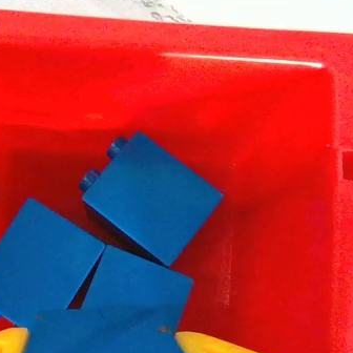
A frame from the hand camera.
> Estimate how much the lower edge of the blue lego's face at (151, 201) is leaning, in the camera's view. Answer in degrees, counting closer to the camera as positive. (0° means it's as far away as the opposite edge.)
13
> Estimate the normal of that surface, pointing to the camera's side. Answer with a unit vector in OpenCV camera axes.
(0.13, -0.27, -0.95)
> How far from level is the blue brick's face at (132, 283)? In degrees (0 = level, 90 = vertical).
1 degree
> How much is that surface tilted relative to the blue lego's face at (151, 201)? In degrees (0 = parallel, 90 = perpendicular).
2 degrees
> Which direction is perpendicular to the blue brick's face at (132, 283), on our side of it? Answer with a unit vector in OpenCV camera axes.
(0.16, -0.27, -0.95)
